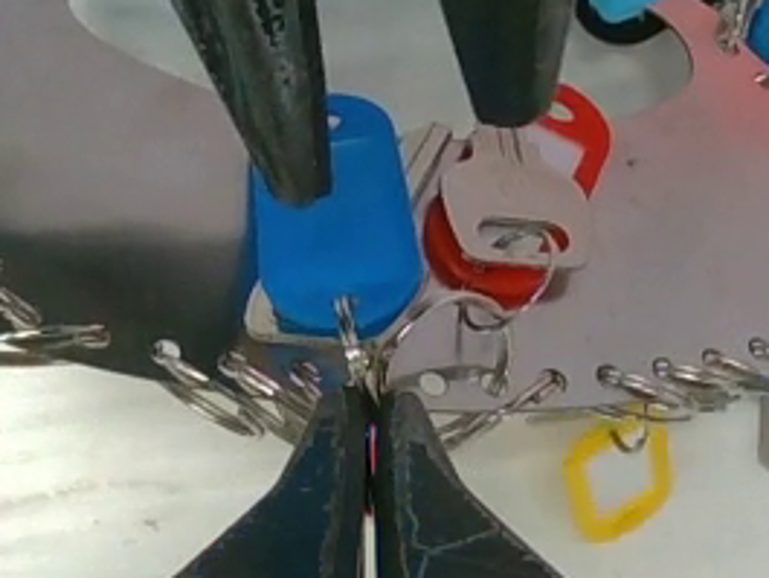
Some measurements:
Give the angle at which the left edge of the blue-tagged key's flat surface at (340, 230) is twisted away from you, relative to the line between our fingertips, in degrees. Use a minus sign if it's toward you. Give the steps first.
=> Normal (right, down, forward): [0.05, -0.50, -0.86]
Line between the fingertips: [1.00, 0.00, 0.00]
Result: -3
